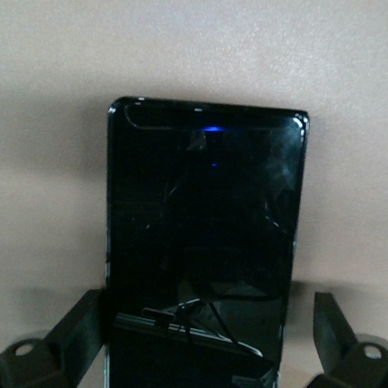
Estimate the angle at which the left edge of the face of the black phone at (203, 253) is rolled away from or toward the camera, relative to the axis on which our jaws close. away by 1°
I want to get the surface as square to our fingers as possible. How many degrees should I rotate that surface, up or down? turn it up by 4°
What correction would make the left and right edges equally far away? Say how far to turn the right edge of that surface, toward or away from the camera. turn it away from the camera by 6°
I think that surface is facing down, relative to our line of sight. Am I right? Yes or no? yes
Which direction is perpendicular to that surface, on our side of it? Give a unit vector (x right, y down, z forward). x=-0.13, y=0.25, z=-0.96
